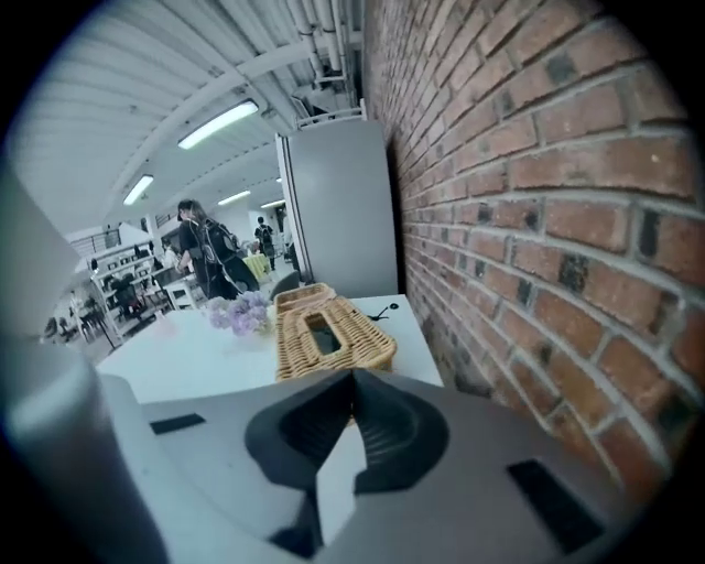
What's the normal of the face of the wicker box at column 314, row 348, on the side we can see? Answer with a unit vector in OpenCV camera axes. x=-0.12, y=-0.92, z=-0.38
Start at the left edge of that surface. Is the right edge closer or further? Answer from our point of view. Closer
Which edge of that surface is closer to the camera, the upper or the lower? Lower
